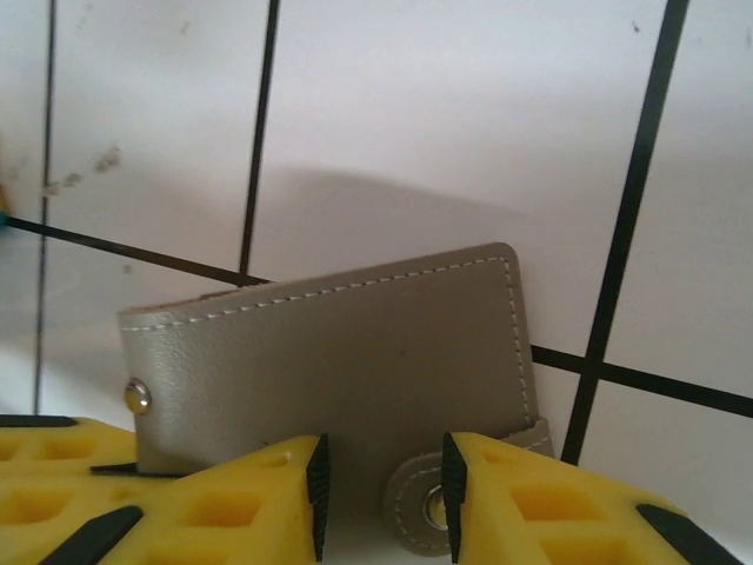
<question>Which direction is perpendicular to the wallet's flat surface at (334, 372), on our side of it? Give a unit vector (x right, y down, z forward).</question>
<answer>(0.26, 0.06, -0.96)</answer>
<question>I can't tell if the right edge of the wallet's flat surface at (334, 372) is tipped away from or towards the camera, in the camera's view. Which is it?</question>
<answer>away from the camera</answer>
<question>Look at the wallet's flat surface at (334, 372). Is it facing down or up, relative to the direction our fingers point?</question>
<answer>up</answer>
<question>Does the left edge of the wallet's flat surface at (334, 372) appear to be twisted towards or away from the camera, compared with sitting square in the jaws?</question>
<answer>towards the camera</answer>
